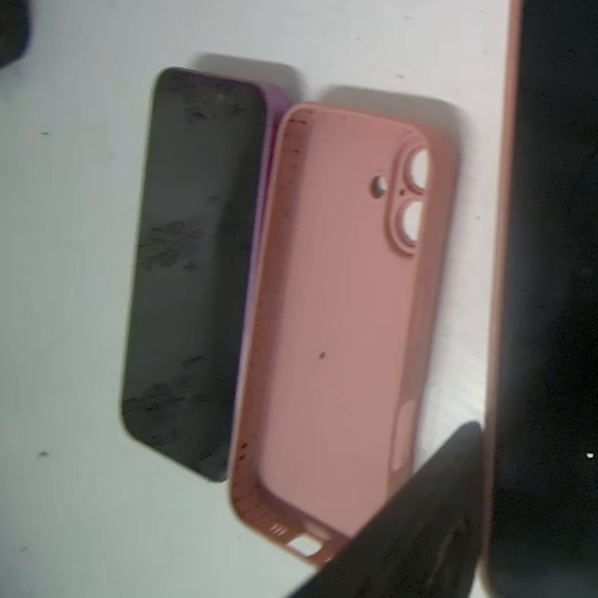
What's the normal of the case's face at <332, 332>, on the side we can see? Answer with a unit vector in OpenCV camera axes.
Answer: (-0.79, 0.15, -0.59)
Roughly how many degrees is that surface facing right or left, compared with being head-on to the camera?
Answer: 51° left
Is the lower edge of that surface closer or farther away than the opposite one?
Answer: Farther away
